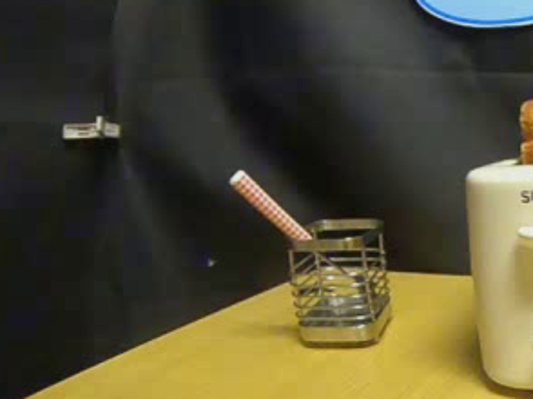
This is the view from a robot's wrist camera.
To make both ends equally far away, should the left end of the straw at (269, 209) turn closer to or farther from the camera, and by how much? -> turn it farther from the camera by 23°
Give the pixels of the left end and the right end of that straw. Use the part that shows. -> (234, 175) and (306, 241)
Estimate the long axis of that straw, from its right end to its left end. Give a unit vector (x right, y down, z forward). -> (-0.67, -0.64, -0.38)
